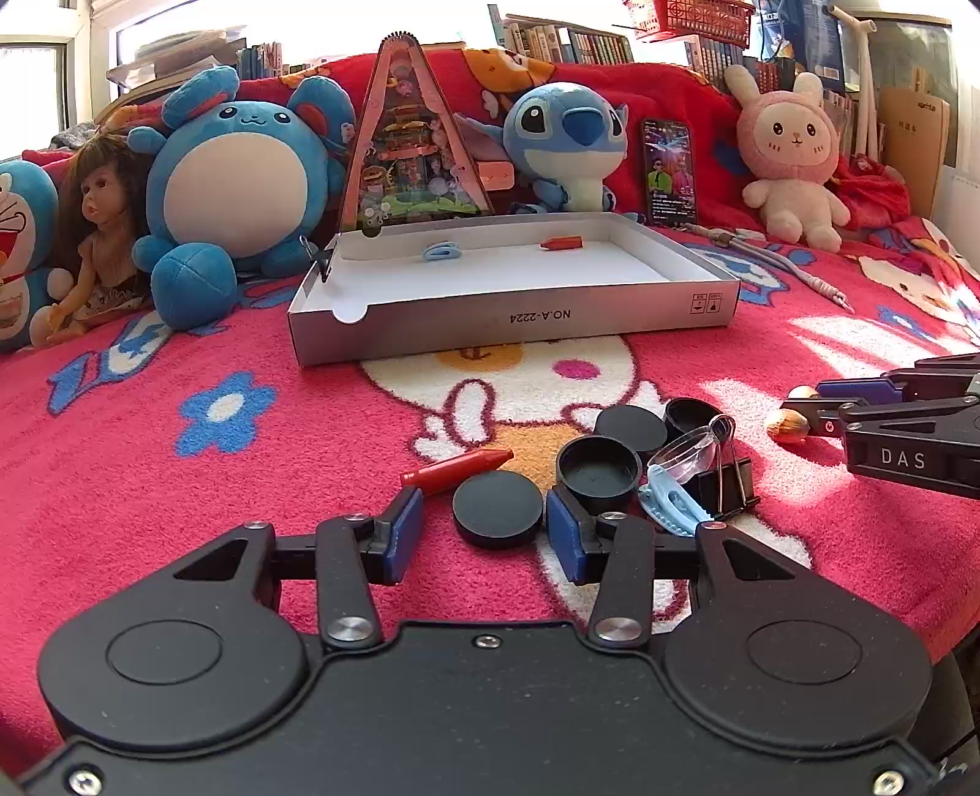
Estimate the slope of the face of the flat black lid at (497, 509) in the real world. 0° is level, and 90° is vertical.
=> 1 degree
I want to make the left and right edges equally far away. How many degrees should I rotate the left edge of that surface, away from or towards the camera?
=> 0 degrees
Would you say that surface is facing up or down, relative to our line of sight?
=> up
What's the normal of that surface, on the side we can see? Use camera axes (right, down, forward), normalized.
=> (-0.01, -0.82, -0.57)
